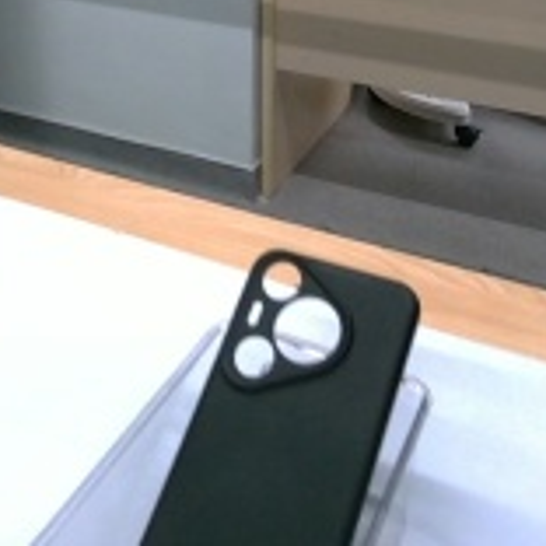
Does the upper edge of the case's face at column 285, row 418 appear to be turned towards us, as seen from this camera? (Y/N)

N

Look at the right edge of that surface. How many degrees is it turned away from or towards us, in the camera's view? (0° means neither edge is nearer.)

12° towards us

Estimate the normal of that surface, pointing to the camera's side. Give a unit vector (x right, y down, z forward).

(-0.22, -0.37, -0.90)

